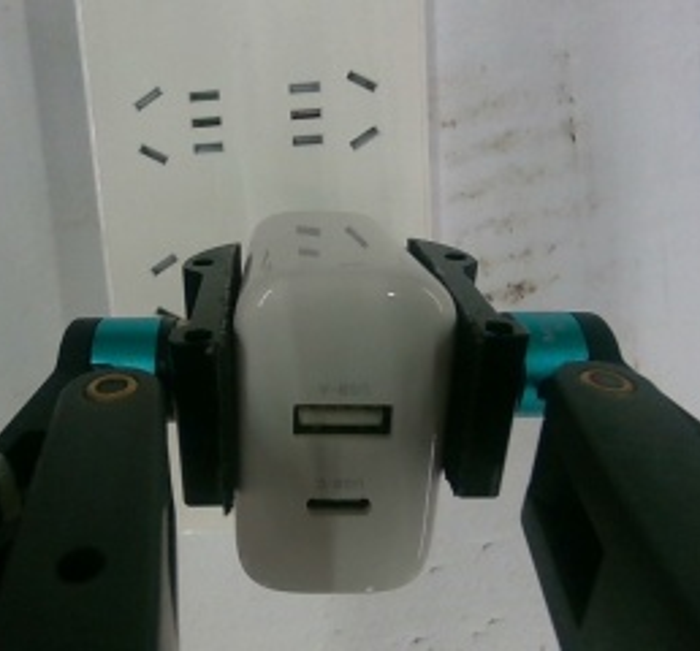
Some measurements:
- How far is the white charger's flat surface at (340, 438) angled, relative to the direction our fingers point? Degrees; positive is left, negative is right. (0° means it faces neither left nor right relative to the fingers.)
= 1
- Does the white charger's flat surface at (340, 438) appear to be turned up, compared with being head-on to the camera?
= No.
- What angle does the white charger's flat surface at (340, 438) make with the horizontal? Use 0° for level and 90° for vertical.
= 8 degrees.
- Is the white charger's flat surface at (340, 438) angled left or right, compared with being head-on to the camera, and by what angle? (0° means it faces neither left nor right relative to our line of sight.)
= 6 degrees right.
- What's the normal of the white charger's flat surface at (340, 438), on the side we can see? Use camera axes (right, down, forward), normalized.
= x=0.11, y=0.30, z=-0.95
